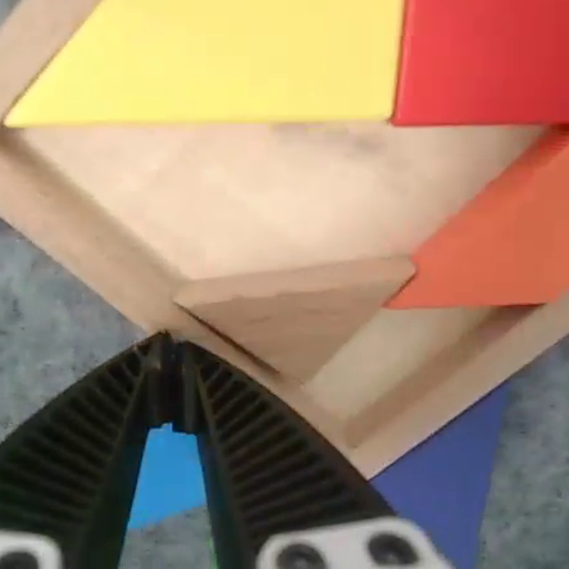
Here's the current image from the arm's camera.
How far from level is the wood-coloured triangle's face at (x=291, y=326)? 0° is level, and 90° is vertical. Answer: 12 degrees.
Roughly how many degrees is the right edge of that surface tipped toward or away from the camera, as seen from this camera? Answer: 8 degrees away from the camera.
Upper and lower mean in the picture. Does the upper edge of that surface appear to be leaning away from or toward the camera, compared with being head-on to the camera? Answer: Toward the camera.
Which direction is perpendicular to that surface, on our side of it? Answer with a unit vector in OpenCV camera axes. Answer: x=0.10, y=0.61, z=-0.79
